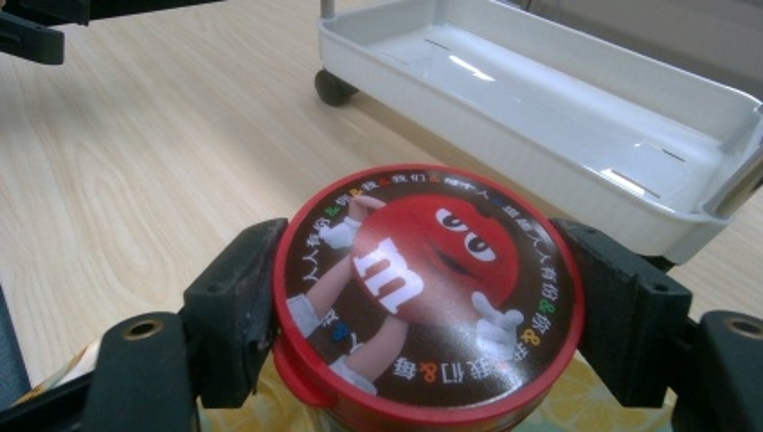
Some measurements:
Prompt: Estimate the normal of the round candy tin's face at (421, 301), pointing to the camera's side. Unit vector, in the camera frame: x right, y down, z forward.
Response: x=0.05, y=-0.65, z=-0.76

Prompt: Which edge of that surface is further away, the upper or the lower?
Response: The upper edge.

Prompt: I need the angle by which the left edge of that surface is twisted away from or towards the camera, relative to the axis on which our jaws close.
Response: Towards the camera by 2 degrees.

